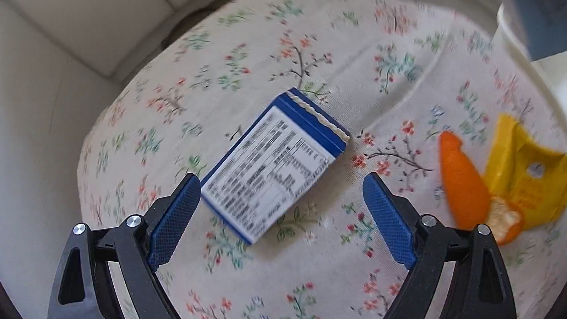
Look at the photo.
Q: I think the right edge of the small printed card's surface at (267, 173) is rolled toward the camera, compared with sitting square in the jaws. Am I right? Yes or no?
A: Yes
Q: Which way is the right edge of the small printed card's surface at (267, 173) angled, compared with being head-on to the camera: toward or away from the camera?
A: Toward the camera
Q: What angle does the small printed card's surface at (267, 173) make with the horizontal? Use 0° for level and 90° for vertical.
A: 8 degrees
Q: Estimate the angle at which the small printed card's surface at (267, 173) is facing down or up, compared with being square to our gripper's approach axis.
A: Up by 32 degrees
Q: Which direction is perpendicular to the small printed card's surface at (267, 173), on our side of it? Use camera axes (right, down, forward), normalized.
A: (-0.15, -0.10, -0.98)
